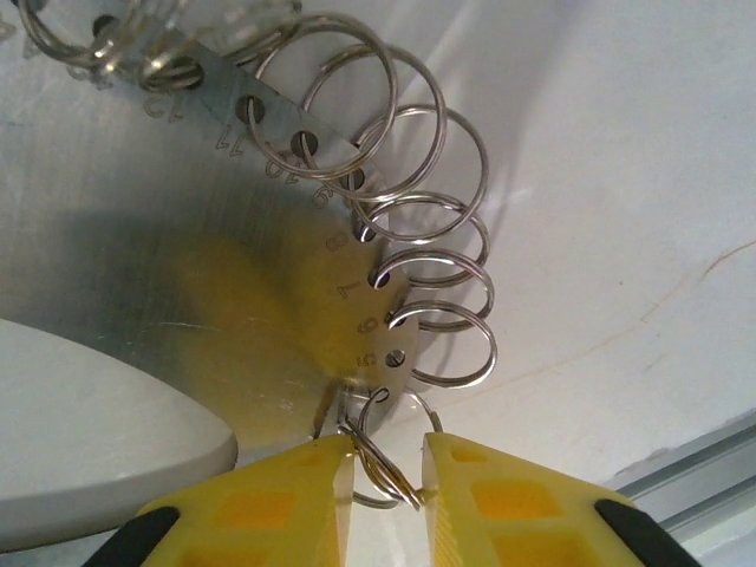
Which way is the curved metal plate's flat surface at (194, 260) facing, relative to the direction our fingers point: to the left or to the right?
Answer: to the right
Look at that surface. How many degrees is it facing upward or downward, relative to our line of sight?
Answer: 21° downward
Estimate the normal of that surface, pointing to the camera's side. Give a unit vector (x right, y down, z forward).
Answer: x=0.28, y=0.40, z=-0.88
